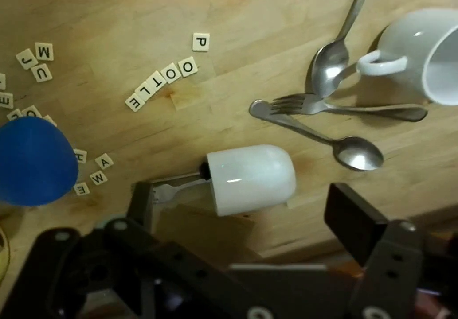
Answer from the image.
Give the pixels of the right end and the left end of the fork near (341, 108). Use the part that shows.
(426, 115) and (271, 102)

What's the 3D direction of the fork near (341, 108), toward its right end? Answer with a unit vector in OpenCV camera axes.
[0.98, 0.08, 0.20]

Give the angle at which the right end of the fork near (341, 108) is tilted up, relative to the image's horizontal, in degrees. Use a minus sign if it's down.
-5

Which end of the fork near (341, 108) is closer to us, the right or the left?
The left end

